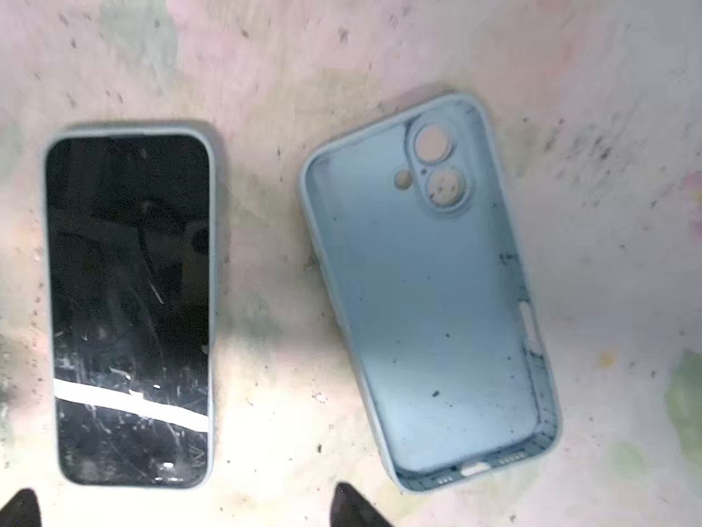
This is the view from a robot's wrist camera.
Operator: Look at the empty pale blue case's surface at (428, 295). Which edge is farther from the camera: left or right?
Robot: The right edge.
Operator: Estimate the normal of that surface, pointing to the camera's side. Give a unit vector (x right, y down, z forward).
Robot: [0.37, 0.05, -0.93]
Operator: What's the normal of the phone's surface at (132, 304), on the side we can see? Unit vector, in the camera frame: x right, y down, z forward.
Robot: [0.36, 0.10, -0.93]
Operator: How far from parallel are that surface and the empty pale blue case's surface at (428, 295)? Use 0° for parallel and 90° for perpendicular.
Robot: 3°.
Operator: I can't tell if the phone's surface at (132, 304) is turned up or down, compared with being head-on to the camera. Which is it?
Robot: Down.
